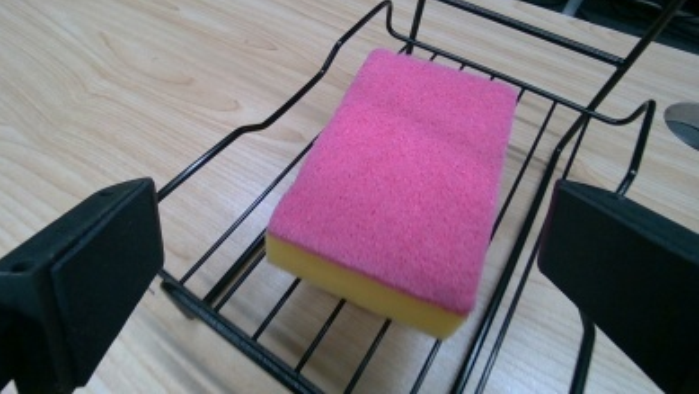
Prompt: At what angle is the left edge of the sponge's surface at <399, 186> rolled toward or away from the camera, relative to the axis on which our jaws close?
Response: toward by 1 degree

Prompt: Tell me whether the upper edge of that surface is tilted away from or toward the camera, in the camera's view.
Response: away

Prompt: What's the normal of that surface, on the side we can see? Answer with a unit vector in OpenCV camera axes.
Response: [0.10, -0.55, -0.83]

